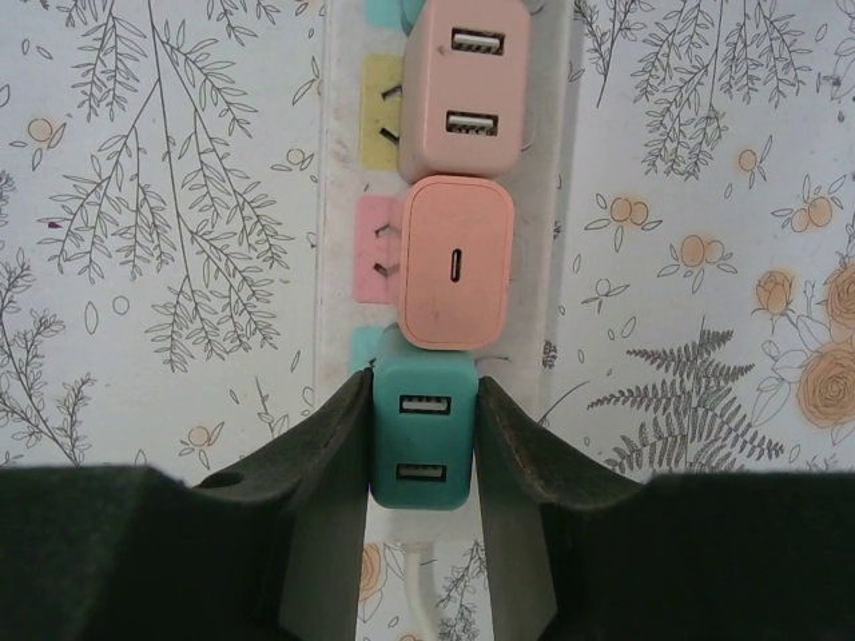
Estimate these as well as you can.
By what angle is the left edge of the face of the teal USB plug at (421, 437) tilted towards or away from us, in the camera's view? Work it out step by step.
Normal (right, down, forward): (0.07, 0.14, -0.99)
Result: towards us by 4°
